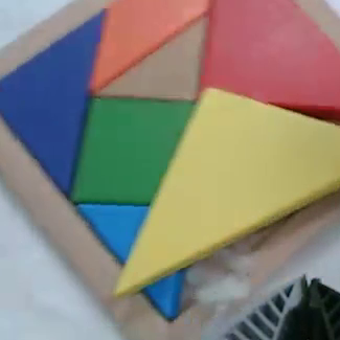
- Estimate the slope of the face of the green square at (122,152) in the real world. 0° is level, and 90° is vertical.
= 1°
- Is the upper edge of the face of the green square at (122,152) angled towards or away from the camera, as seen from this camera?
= Away
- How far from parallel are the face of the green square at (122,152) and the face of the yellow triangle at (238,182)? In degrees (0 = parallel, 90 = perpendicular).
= 1°
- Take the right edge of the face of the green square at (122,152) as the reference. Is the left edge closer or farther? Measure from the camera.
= Farther
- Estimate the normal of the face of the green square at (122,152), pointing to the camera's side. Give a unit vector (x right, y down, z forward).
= (-0.31, -0.31, -0.90)
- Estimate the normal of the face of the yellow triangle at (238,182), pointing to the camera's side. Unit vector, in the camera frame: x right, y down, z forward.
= (-0.30, -0.33, -0.90)
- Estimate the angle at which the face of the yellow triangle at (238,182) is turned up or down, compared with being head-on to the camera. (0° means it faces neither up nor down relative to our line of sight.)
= 18° up
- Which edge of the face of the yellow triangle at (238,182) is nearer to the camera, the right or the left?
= Right
